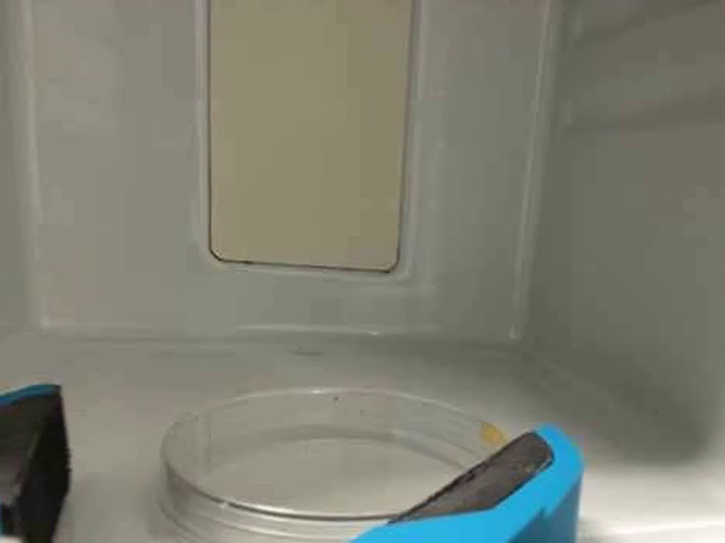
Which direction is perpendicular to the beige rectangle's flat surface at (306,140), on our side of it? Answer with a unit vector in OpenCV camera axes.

(0.04, 0.20, -0.98)

